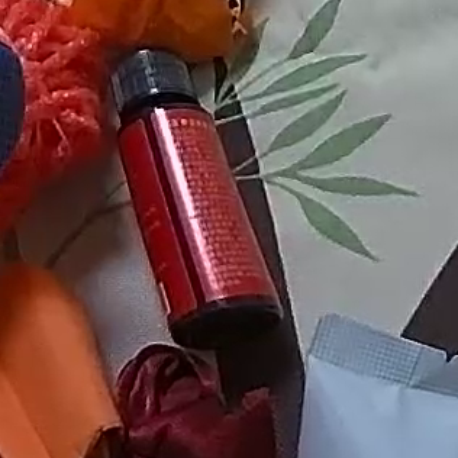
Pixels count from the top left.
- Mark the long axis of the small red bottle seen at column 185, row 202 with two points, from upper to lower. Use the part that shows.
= column 139, row 49 and column 237, row 351
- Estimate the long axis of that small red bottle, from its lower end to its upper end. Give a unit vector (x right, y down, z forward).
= x=-0.29, y=-0.86, z=0.42
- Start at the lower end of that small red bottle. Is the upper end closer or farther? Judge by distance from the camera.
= farther
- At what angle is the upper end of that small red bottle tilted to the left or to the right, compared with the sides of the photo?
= 18° left
